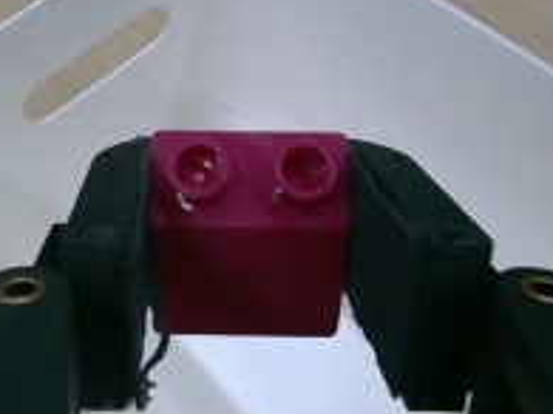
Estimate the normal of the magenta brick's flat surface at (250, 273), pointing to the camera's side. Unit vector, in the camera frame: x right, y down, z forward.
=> x=0.06, y=0.58, z=-0.81
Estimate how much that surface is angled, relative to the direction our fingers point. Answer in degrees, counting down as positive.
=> 12
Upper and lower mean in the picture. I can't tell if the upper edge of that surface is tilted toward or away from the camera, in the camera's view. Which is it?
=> Toward.
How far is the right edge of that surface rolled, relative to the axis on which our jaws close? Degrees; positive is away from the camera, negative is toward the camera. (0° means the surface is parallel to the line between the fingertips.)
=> -3
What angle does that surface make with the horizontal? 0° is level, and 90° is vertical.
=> 62 deg.
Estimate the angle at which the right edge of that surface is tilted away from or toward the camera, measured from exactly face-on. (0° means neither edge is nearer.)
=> 2 deg away.
